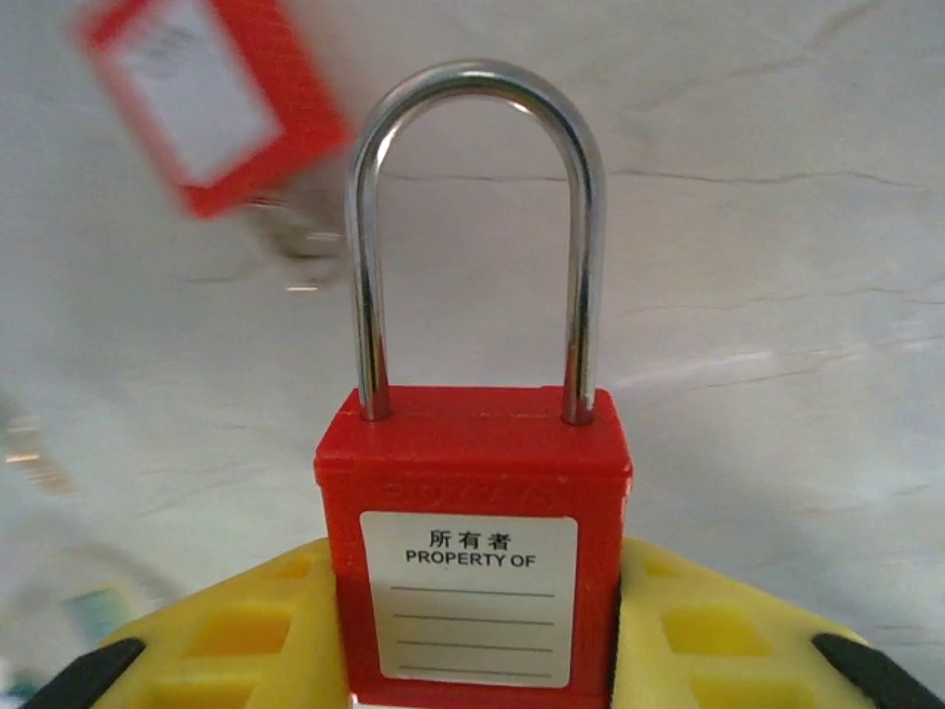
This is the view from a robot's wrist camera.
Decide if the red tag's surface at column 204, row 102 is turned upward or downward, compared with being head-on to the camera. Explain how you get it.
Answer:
Normal (right, down, forward): [-0.29, 0.43, -0.85]
Result: Downward
